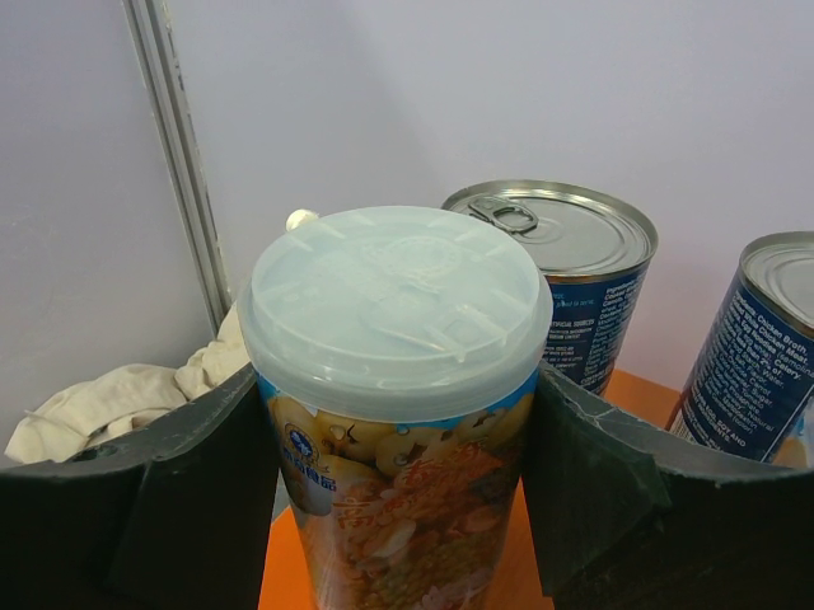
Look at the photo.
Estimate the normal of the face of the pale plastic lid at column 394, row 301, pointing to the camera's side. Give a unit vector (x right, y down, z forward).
x=0.01, y=-0.77, z=-0.64
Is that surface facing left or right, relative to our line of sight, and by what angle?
0 degrees
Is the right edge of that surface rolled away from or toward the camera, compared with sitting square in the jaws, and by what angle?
Away from the camera by 1 degree
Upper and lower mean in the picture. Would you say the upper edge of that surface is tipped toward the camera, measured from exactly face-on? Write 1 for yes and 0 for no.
0
